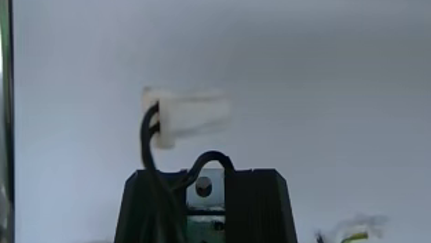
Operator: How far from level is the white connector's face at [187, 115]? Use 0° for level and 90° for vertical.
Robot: 1 degree
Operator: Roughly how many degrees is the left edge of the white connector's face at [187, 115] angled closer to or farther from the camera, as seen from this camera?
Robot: 3 degrees closer
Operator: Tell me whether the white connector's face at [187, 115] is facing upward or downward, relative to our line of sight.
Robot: Down
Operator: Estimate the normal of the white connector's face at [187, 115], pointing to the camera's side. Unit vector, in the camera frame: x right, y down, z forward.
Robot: x=0.08, y=0.69, z=-0.72
